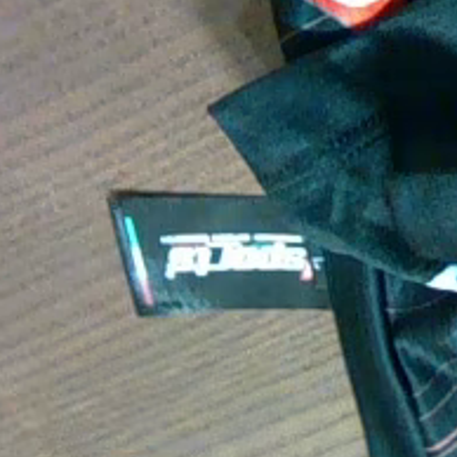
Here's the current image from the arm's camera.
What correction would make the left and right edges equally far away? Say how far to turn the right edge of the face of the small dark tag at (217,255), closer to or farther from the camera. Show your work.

Normal (right, down, forward): (-0.34, 0.38, -0.86)
Result: turn it 22° farther from the camera

